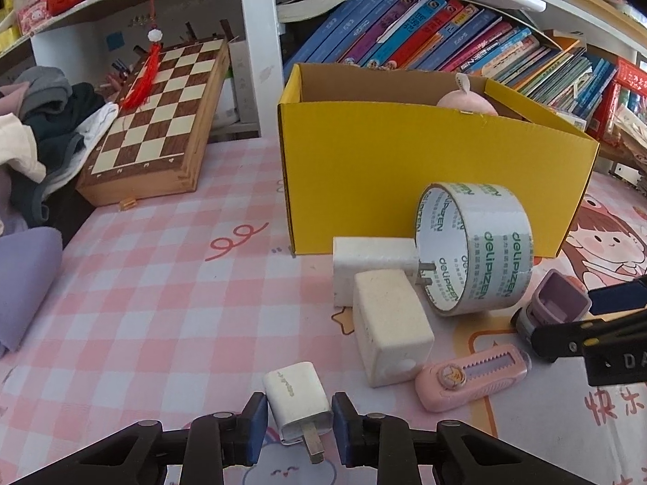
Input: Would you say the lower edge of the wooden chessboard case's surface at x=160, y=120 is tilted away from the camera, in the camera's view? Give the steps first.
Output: Normal (right, down, forward): [-0.02, -0.46, -0.89]
Result: no
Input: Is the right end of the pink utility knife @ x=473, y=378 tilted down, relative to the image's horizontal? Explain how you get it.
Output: Ends: right x=529, y=357; left x=417, y=397
Result: no
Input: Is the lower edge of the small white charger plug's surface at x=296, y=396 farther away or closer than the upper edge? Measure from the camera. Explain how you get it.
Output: Normal (right, down, forward): [-0.04, -0.77, -0.63]
Result: closer
